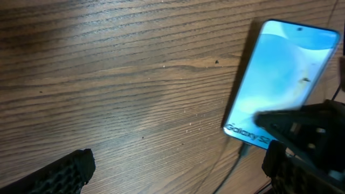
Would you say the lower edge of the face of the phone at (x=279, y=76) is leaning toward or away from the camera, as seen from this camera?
Away from the camera
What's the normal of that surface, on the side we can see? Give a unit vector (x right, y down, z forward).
[-0.28, 0.35, -0.90]
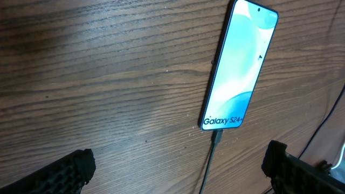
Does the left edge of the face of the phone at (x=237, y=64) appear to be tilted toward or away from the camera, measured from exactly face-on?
Toward the camera
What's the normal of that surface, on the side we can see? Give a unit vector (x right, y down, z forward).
[0.41, 0.37, -0.83]
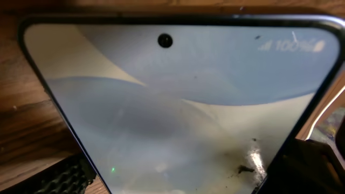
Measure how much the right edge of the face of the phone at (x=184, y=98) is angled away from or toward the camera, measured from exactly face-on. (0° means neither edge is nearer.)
Toward the camera by 3 deg
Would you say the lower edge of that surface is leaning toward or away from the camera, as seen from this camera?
Away from the camera
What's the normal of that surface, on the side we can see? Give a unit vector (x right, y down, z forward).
[-0.10, 0.56, -0.82]
